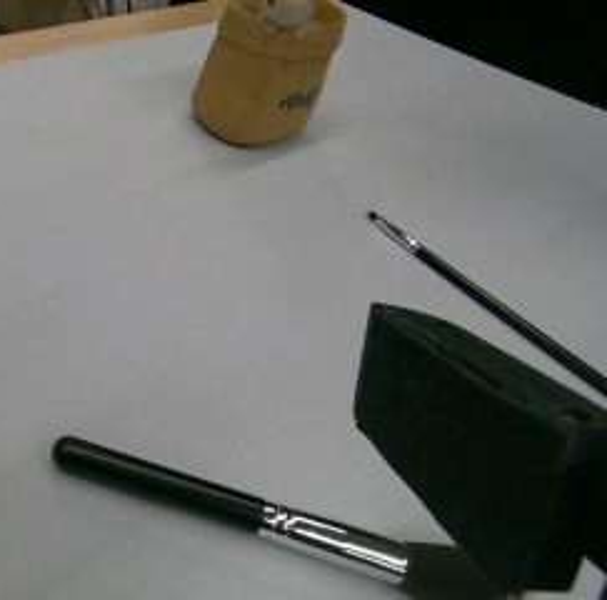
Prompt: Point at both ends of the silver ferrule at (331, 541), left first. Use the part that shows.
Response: (263, 519) and (407, 566)

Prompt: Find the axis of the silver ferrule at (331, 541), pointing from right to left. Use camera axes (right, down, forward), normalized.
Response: [-0.93, -0.28, -0.24]

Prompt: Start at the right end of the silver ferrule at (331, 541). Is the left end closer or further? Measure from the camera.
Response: closer

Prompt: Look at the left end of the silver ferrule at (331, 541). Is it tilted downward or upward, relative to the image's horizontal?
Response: upward

